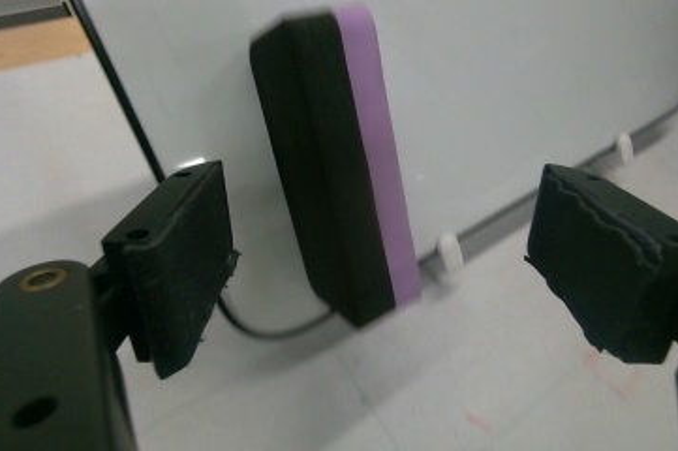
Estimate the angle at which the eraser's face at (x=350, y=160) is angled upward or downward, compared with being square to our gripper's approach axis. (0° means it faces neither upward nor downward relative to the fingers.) 6 degrees upward
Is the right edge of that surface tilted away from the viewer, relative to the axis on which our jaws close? yes
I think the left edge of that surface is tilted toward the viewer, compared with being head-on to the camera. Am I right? yes
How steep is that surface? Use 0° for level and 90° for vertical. 47 degrees
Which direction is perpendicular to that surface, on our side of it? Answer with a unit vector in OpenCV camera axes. x=0.35, y=0.18, z=-0.92
